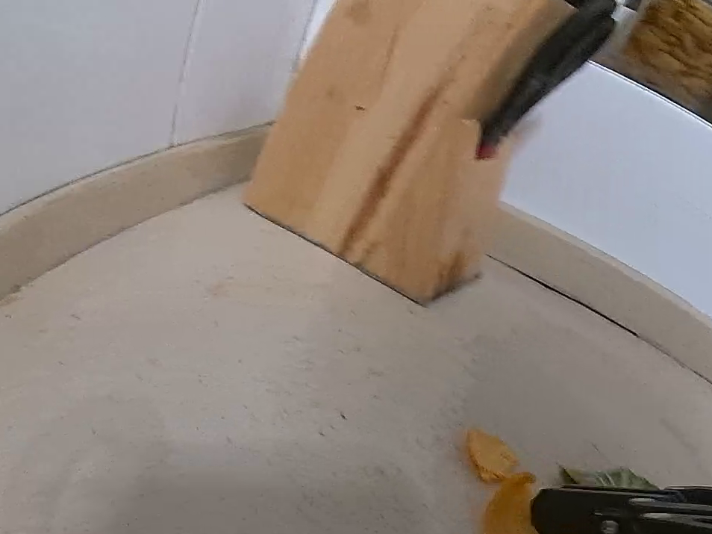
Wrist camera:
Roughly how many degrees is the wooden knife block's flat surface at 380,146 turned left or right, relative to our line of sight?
35 degrees left.
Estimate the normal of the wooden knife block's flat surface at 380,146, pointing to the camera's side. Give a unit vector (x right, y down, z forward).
[-0.61, 0.25, -0.75]
